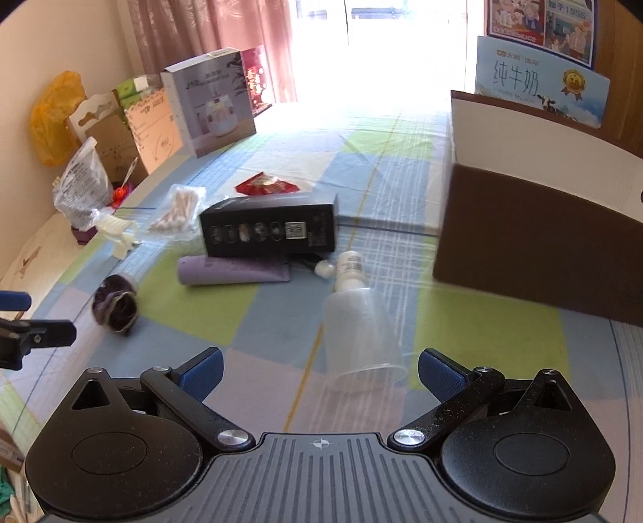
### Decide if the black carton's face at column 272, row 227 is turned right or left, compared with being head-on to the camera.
Left.

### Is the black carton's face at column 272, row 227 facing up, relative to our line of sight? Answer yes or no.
No.

